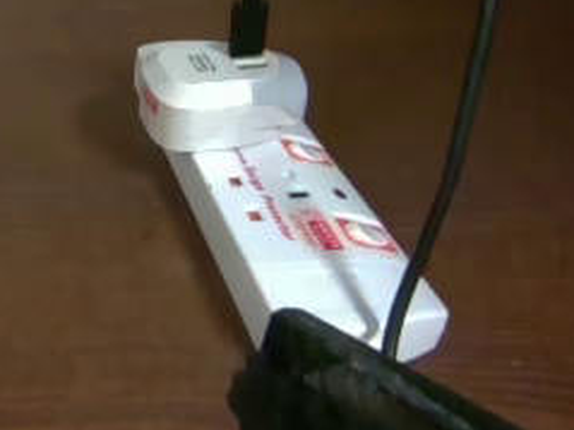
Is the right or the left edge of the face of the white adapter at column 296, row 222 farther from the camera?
Right.
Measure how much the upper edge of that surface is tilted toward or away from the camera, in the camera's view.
Away by 48°.
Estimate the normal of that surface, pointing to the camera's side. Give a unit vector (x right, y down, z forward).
(0.19, -0.74, -0.65)
